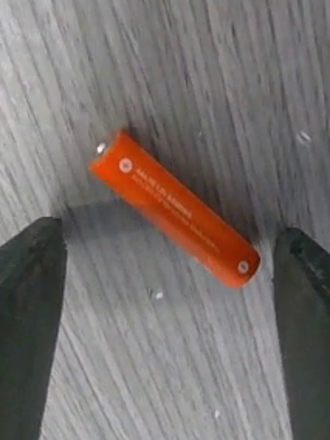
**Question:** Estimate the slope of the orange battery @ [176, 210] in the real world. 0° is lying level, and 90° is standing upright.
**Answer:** 0°

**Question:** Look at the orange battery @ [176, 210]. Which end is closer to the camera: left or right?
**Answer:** The left end

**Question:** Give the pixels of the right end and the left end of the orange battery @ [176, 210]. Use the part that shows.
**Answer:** [252, 276] and [100, 145]

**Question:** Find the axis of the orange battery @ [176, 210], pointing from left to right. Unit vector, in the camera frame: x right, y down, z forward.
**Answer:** (0.71, 0.60, 0.37)

